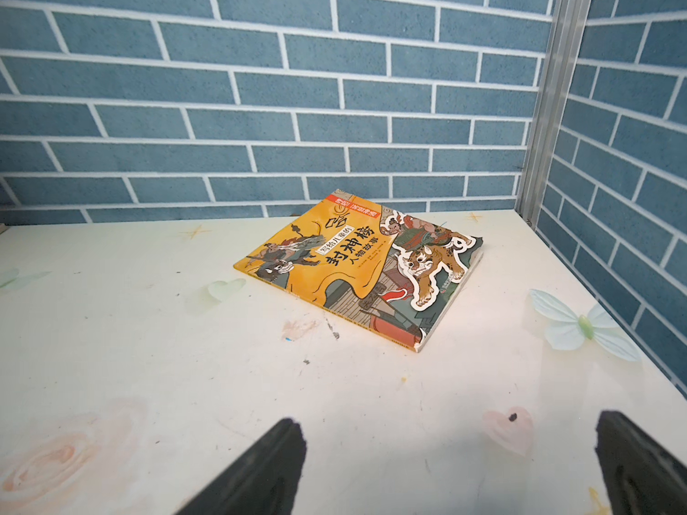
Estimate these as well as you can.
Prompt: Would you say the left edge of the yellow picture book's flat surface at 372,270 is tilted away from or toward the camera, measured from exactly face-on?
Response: away from the camera

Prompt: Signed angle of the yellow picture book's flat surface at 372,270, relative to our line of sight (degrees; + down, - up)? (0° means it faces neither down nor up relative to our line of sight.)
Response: -50

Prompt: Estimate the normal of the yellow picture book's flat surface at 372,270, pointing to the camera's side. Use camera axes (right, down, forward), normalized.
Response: x=-0.14, y=-0.79, z=-0.60

